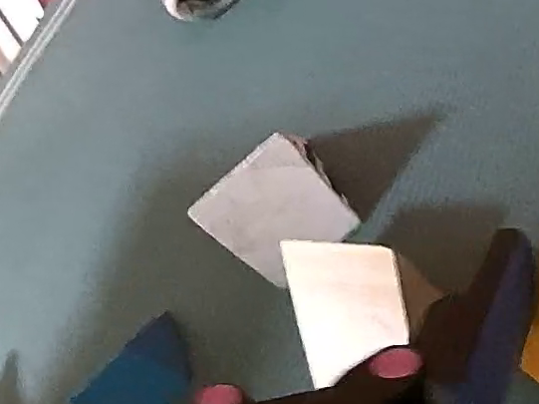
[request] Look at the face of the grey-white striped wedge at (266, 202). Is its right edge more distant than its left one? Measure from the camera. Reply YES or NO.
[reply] YES
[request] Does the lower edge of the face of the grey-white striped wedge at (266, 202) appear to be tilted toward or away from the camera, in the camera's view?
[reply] away
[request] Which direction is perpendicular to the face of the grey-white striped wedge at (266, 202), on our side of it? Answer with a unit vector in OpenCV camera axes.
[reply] (0.27, 0.60, -0.76)
